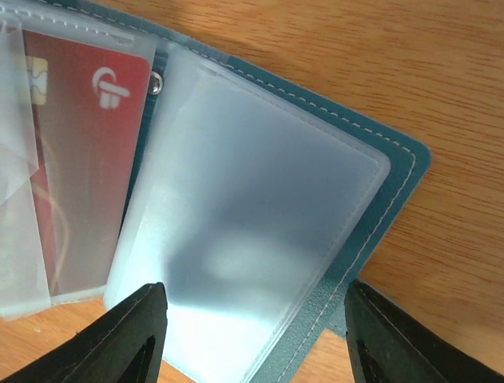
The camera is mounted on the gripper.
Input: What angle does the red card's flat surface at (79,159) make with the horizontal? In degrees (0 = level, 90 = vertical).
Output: 59°.
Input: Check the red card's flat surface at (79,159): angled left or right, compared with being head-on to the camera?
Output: Right.
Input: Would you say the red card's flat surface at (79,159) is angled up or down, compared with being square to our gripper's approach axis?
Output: Down.
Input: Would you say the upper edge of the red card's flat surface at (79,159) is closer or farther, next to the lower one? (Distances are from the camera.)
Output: Closer.
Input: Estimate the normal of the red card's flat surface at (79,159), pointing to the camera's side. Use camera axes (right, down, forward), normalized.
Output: [0.63, 0.49, -0.60]
